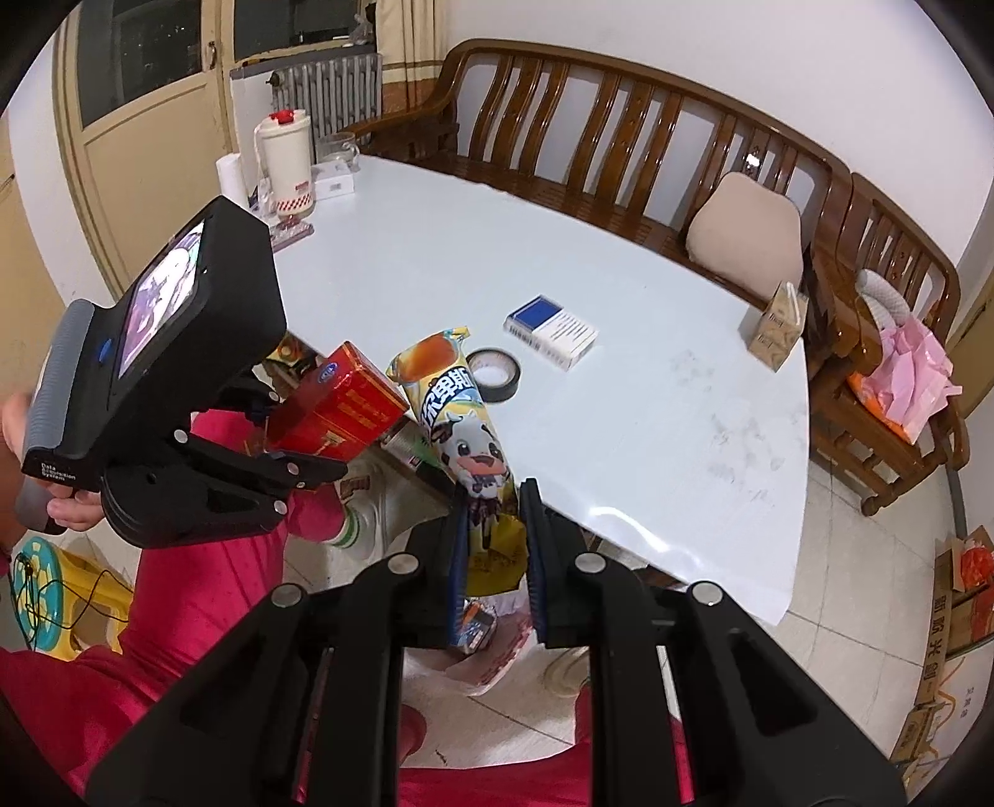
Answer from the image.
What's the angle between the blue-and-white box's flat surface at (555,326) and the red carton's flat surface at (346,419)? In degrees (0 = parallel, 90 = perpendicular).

85°.

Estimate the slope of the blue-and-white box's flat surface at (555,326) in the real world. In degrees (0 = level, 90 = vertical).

2°.

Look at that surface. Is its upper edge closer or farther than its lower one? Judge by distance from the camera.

Farther.

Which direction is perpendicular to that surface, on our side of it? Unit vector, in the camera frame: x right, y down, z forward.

[0.12, -0.61, -0.78]

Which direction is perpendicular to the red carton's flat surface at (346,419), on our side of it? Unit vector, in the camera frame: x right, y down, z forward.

[0.60, 0.62, -0.51]

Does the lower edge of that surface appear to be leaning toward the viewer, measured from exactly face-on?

No.

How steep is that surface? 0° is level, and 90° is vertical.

85°.

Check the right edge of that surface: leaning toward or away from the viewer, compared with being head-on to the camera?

Away from the viewer.

